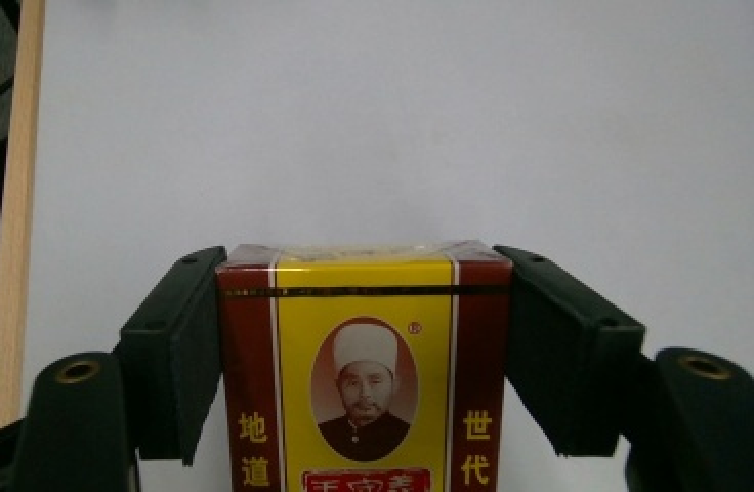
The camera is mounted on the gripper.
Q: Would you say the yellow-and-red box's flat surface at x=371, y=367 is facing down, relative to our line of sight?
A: Yes
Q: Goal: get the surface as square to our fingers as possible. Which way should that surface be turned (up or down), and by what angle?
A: Turn it down by 6 degrees
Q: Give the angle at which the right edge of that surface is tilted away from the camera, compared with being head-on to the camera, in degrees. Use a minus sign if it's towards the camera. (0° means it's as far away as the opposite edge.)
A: 8
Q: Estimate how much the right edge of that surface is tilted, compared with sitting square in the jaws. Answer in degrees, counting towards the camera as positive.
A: 0
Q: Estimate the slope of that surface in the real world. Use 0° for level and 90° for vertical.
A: 36 degrees
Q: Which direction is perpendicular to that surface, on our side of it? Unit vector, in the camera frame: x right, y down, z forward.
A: (0.14, 0.21, -0.97)
